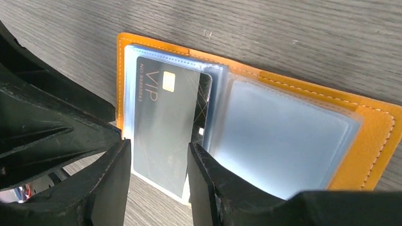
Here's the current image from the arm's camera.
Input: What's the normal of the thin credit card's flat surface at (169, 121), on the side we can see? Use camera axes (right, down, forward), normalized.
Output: x=-0.52, y=0.26, z=-0.81
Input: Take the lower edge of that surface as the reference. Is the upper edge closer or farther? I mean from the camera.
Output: closer
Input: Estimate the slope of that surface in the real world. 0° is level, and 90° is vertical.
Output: 2°
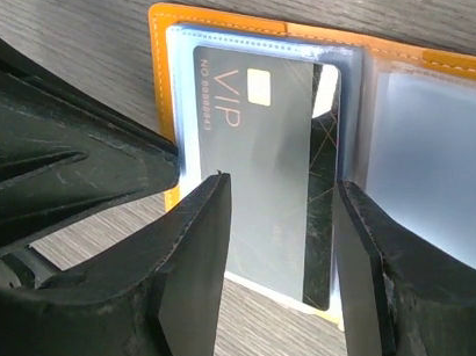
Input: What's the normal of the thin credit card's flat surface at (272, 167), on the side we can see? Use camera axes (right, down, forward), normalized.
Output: x=-0.57, y=0.36, z=-0.74
